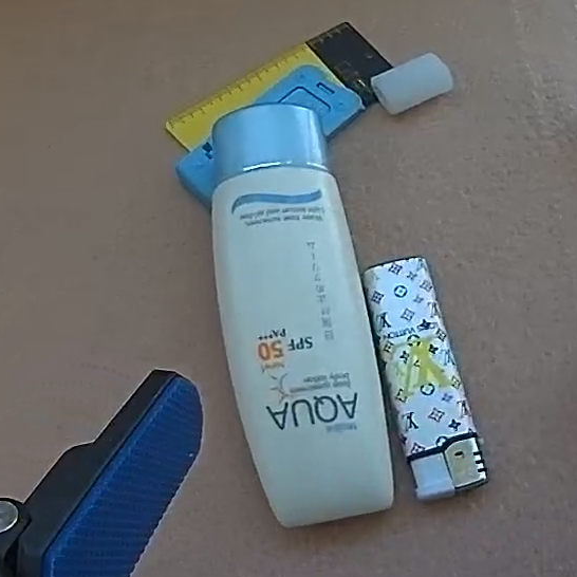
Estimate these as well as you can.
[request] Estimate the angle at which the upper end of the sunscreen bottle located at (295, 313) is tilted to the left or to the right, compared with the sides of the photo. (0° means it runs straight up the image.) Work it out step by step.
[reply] Ends: upper (271, 102); lower (332, 521)
Result: 8 degrees left.
